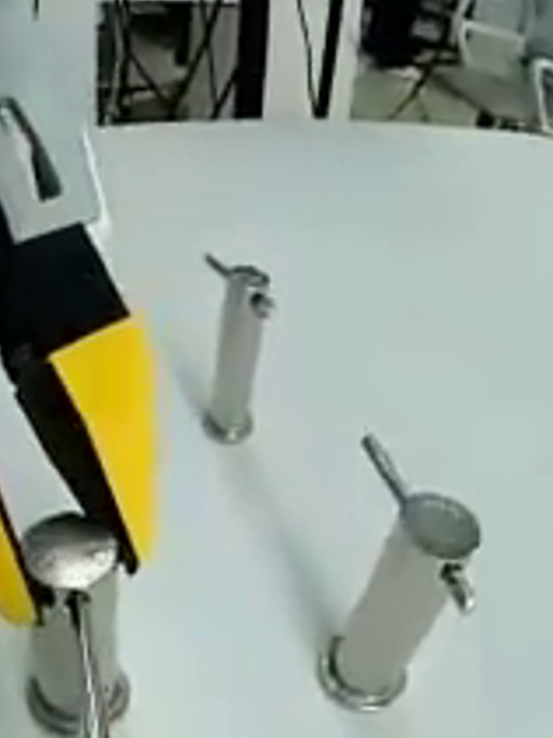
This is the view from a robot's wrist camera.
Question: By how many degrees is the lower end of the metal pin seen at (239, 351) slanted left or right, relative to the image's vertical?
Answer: Left by 8 deg.

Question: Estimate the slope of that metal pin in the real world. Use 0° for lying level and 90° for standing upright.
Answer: 89 deg.

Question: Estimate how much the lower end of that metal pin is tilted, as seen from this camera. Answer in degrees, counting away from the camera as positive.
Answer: 36

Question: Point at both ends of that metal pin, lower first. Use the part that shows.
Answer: (225, 440) and (251, 262)

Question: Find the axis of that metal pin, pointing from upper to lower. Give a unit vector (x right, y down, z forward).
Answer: (-0.16, 0.79, 0.59)

